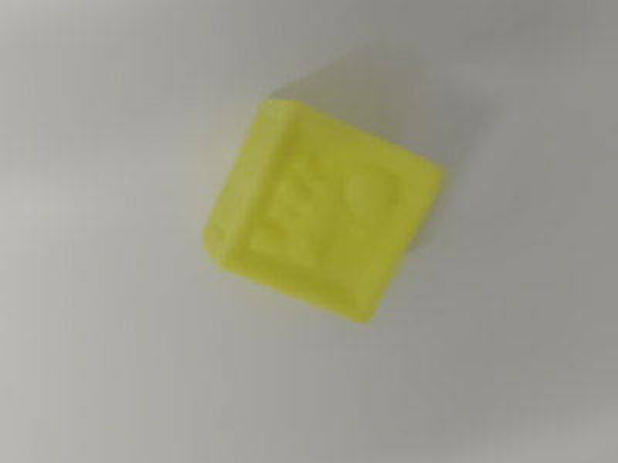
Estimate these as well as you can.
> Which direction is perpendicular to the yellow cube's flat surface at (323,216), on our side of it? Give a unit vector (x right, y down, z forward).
[0.21, 0.17, -0.96]
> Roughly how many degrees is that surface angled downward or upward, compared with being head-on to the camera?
9° down
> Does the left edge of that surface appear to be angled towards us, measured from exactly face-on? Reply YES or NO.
YES
